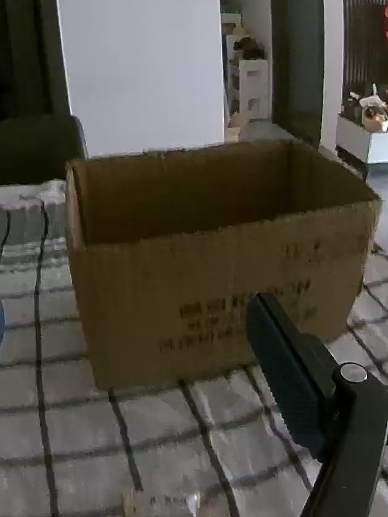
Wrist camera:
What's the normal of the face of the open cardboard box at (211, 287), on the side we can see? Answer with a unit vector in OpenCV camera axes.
(0.26, 0.59, -0.76)
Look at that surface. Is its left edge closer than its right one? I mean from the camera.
yes
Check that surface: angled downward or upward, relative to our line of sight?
down
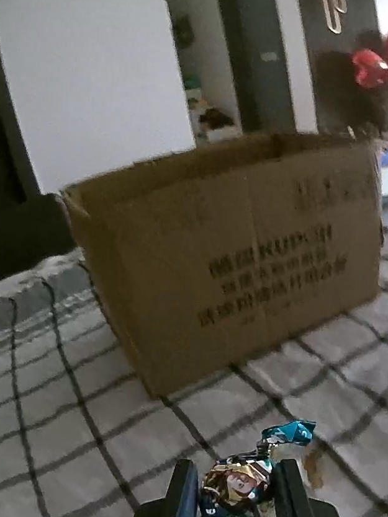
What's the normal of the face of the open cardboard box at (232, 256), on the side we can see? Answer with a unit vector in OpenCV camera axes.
(0.38, 0.33, -0.87)
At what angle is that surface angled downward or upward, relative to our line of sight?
22 deg down
